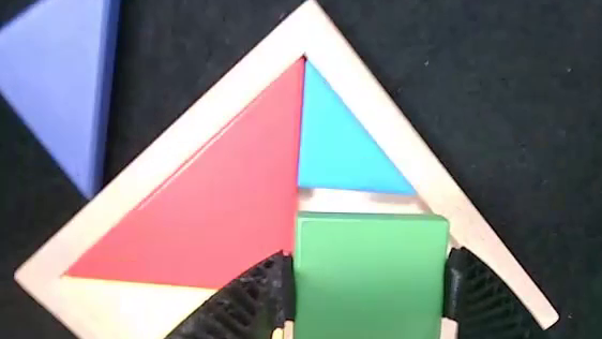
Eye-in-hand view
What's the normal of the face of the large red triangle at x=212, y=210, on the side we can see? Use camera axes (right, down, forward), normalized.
(-0.05, 0.23, -0.97)
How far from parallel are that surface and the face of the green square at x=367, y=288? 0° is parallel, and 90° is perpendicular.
4 deg.
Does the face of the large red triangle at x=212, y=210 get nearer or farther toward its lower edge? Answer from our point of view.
Farther.
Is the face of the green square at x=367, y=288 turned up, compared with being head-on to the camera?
No.
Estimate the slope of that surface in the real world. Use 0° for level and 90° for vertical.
4 deg.
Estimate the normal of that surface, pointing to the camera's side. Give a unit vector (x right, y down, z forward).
(-0.07, 0.17, -0.98)
